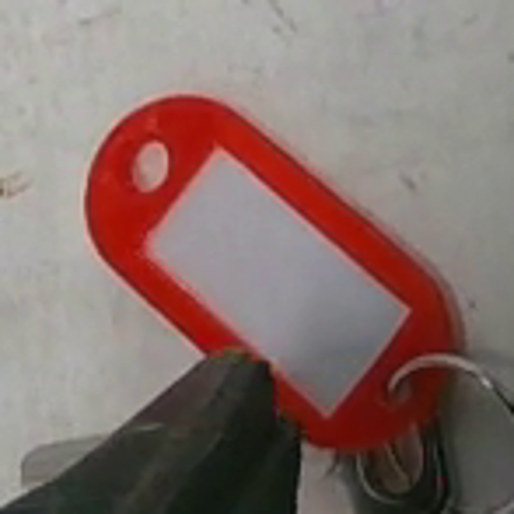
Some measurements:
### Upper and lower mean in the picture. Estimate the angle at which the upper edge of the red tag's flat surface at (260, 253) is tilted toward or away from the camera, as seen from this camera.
4 deg away

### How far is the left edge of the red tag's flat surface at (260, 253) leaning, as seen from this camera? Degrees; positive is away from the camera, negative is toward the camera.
28

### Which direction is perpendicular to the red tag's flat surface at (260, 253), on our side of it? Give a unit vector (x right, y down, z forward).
x=-0.47, y=-0.05, z=-0.88

